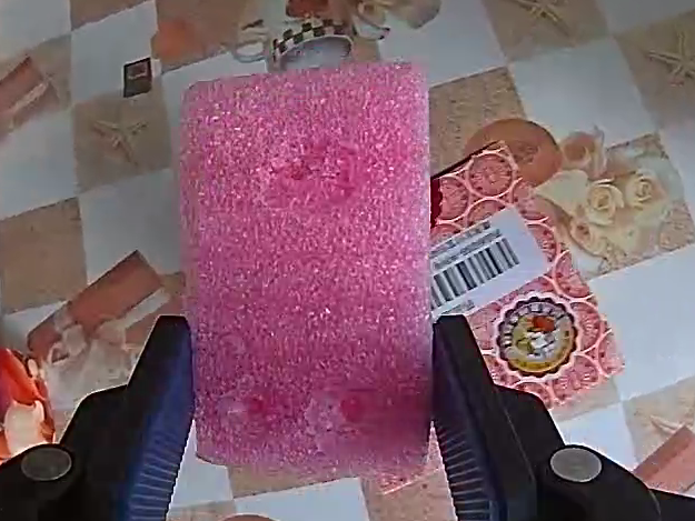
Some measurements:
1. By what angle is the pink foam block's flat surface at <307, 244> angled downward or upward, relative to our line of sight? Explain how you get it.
Normal (right, down, forward): x=-0.14, y=0.05, z=-0.99
Result: Down by 1°
